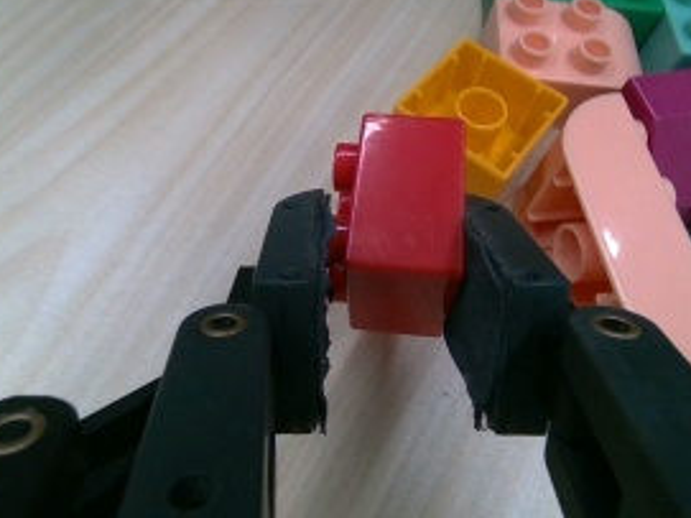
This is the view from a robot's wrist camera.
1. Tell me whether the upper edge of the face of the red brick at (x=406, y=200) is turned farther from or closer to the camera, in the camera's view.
Farther
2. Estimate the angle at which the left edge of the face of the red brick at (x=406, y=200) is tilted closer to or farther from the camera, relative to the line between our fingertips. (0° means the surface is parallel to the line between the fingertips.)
Farther by 2 degrees
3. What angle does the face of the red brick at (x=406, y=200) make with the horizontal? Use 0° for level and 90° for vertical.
6 degrees
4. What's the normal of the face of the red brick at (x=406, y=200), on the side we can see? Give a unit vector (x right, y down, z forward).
[-0.02, -0.36, -0.93]
